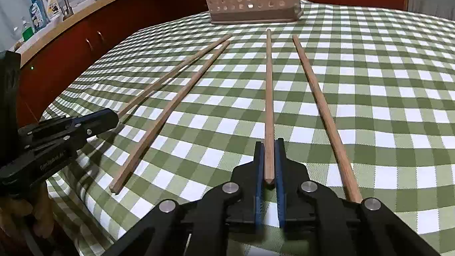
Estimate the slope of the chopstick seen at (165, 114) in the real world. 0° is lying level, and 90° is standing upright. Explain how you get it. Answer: Ends: upper (229, 41); lower (112, 192)
Axis, lower to upper (right, down, forward): [0.39, -0.73, 0.56]
Up: [-0.29, -0.67, -0.68]
Result: 0°
